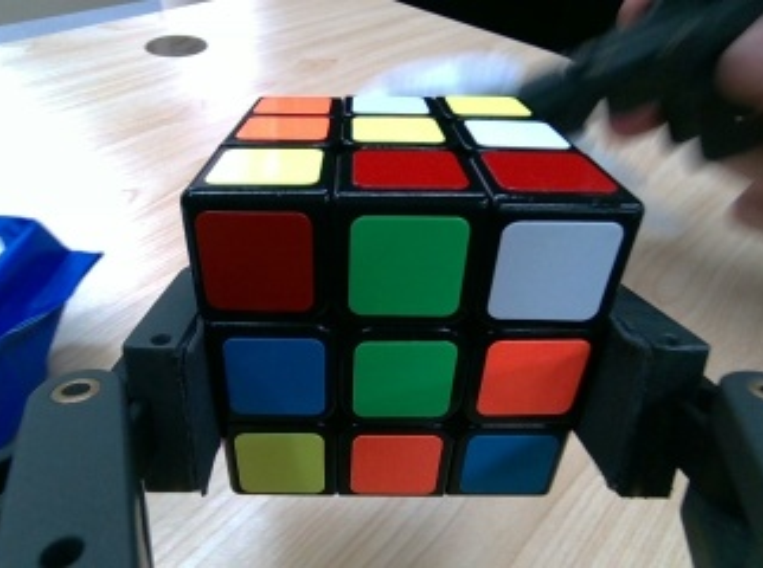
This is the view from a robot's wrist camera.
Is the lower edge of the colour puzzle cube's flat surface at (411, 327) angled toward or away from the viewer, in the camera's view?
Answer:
away from the viewer
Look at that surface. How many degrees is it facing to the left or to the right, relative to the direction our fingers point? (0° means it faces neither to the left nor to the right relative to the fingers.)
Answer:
to the left by 2°
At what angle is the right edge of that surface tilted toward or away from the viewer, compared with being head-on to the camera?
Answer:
away from the viewer by 6°
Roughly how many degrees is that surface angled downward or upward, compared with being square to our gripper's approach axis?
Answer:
downward by 9°
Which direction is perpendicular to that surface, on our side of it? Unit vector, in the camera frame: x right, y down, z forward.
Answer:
[0.04, 0.44, -0.90]
